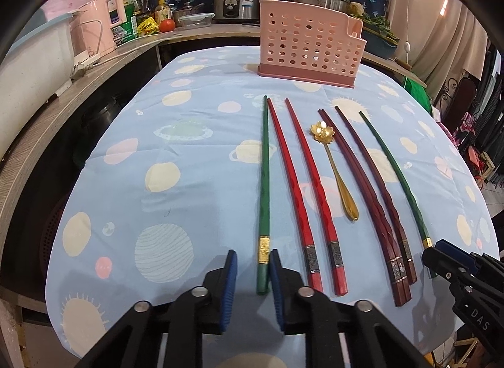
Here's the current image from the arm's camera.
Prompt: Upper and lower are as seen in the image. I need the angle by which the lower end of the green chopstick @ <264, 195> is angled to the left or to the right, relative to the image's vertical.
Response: to the left by 1 degree

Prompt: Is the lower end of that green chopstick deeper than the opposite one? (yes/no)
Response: no

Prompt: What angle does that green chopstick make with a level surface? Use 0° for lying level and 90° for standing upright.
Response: 0 degrees

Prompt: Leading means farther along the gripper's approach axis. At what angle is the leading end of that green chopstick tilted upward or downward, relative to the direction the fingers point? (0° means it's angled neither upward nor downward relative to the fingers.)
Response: upward by 44 degrees

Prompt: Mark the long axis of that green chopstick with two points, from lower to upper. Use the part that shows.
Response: <261, 295> and <265, 95>

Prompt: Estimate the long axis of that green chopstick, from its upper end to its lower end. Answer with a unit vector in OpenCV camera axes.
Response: [-0.05, 0.80, -0.60]

